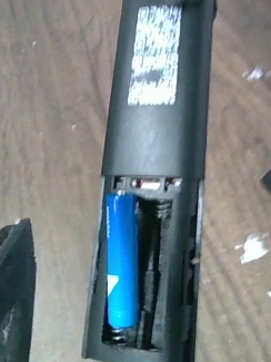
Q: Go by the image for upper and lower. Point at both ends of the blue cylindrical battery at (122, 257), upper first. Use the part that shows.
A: (120, 193) and (124, 328)
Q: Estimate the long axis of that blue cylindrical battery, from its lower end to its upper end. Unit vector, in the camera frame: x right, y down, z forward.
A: x=-0.04, y=-1.00, z=-0.01
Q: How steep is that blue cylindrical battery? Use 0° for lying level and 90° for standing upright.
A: 24°
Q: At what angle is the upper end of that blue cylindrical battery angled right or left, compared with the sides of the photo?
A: left by 2°
